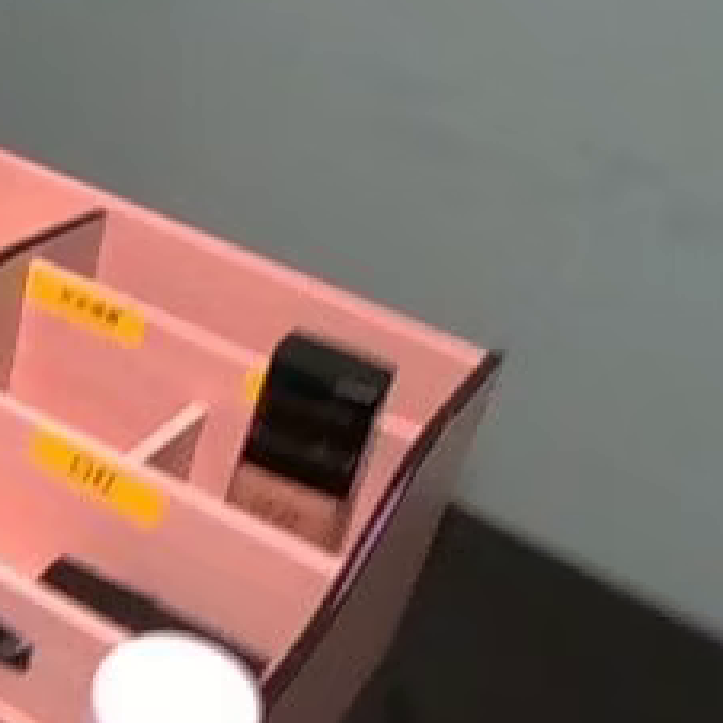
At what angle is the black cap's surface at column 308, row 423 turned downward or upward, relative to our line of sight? 26° downward
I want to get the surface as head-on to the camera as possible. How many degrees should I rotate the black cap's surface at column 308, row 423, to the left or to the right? Turn it 15° to the right
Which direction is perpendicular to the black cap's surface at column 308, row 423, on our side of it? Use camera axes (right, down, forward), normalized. [-0.20, 0.38, -0.90]
